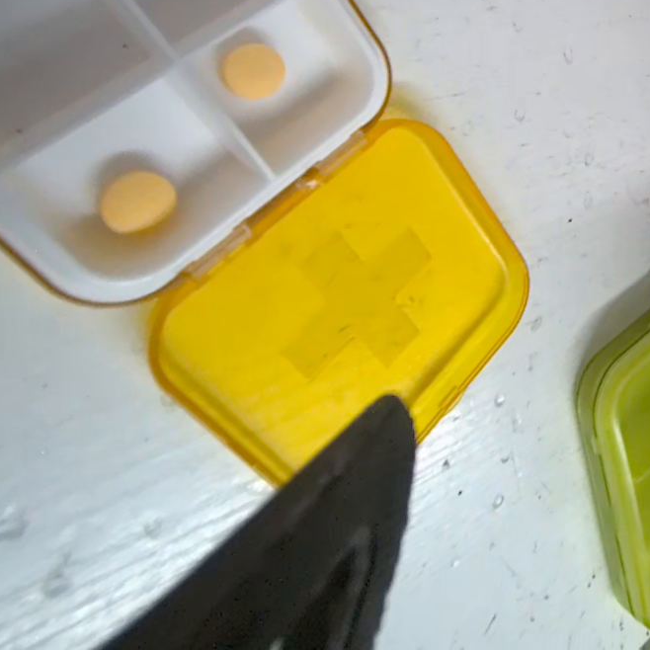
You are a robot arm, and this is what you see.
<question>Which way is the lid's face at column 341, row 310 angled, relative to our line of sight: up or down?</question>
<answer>Down.</answer>
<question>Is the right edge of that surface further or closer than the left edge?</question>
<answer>Further.</answer>
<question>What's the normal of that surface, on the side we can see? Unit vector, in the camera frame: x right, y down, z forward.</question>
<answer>(0.38, 0.33, -0.86)</answer>
